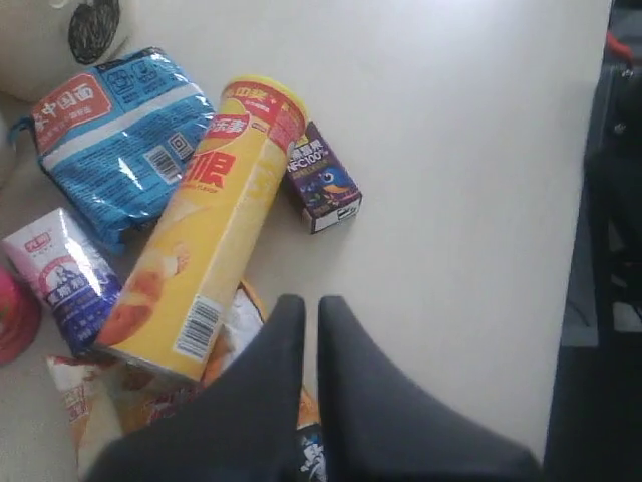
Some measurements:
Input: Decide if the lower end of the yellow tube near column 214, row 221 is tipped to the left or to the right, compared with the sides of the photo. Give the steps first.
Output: Ends: lower column 145, row 368; upper column 277, row 83
Result: Left.
